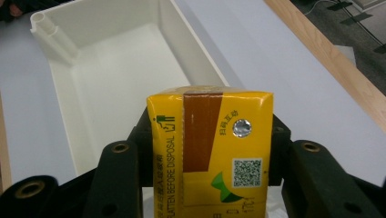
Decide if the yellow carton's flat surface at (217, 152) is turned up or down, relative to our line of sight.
down
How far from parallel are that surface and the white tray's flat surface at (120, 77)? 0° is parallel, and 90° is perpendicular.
29 deg
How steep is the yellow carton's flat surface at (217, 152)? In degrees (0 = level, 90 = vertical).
30 deg
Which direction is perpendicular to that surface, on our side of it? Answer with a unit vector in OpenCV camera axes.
(-0.01, 0.13, -0.99)
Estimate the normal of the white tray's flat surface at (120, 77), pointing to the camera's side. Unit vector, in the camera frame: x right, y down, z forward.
(0.00, -0.37, -0.93)
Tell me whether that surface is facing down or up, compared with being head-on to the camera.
up
